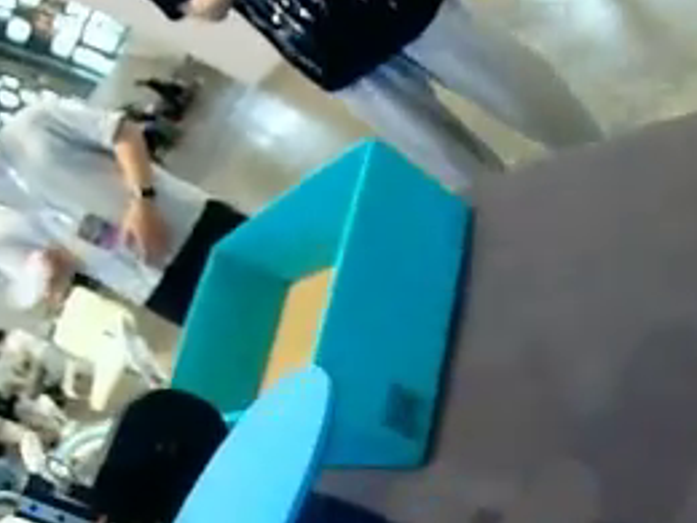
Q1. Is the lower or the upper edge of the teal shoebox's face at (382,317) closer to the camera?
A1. lower

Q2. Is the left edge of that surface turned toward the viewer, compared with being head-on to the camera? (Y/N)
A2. Y

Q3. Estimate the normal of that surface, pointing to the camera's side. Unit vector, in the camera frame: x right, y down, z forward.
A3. x=0.62, y=-0.29, z=-0.73

